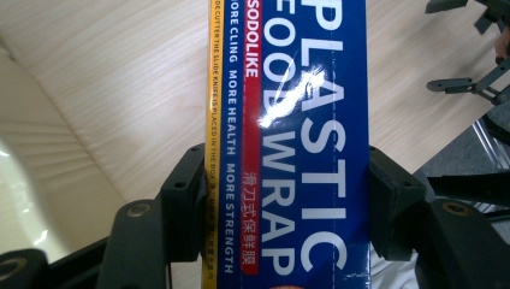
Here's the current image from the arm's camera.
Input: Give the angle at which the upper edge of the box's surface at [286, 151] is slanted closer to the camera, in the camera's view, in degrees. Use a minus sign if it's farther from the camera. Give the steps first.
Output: Normal (right, down, forward): (0.06, -0.10, -0.99)
Result: -4
